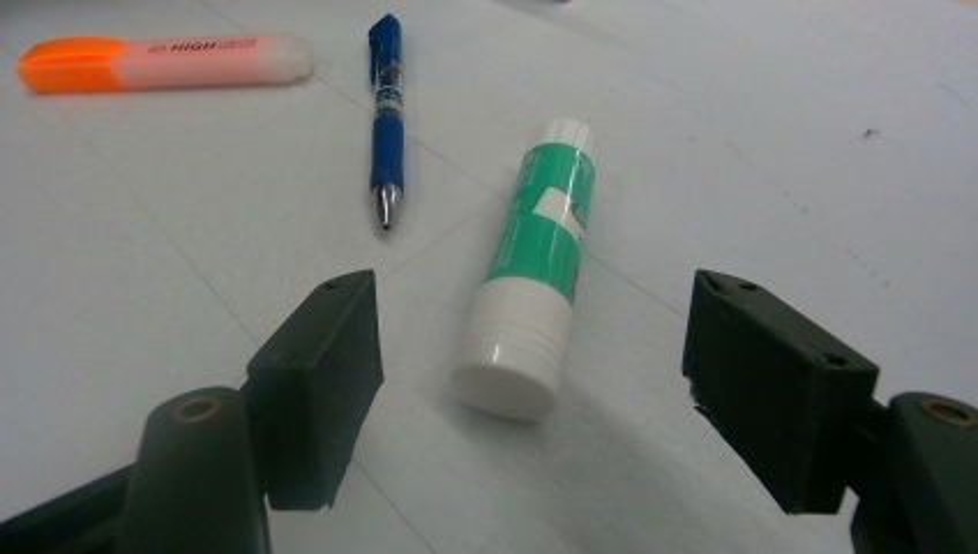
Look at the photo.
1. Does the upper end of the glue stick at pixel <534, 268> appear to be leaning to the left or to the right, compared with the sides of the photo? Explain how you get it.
Ends: upper <568, 119>; lower <500, 414>
Result: to the right
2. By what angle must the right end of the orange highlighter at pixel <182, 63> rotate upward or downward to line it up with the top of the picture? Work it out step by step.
Ends: right <313, 56>; left <16, 68>
Result: turn it downward by 2°
